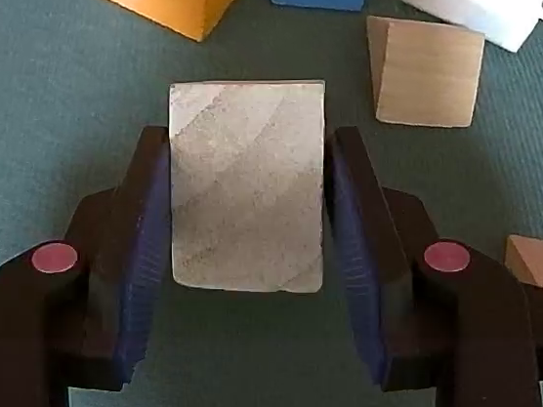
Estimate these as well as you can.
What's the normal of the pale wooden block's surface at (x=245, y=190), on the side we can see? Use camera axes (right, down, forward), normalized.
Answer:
[-0.12, 0.24, -0.96]
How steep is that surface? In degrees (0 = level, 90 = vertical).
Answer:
39 degrees
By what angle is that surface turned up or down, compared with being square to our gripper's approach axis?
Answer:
22 degrees up
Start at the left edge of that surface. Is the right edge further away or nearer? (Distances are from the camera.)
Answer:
nearer
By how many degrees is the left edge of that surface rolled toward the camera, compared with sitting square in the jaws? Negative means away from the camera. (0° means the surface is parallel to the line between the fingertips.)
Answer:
-9
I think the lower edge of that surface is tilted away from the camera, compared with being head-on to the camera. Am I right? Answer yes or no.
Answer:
yes
